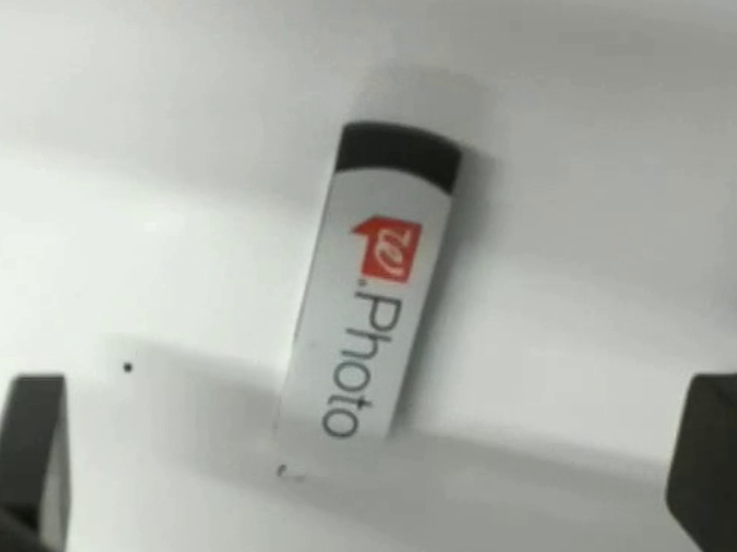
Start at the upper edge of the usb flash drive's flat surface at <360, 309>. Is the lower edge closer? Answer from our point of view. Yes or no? No.
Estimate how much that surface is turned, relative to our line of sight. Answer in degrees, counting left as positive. 5
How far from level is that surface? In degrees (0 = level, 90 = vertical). 5 degrees.
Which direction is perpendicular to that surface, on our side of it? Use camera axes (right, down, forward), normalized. x=-0.07, y=0.35, z=-0.93
